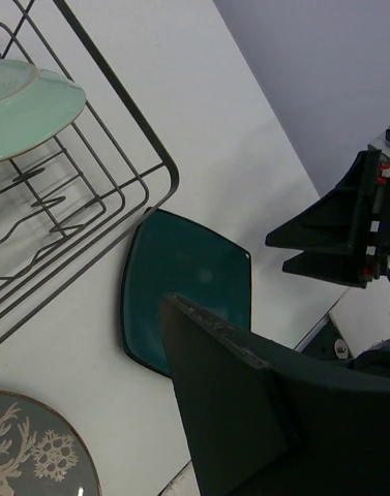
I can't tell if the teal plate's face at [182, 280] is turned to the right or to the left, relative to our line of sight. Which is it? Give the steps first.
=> Normal (right, down, forward): [0.69, -0.25, -0.68]
Result: right
